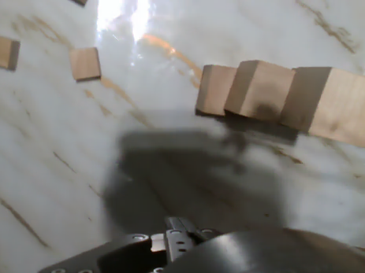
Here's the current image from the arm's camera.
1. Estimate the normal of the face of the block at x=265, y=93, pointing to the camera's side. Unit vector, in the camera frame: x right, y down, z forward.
x=0.14, y=0.19, z=-0.97
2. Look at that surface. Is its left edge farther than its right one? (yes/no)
No
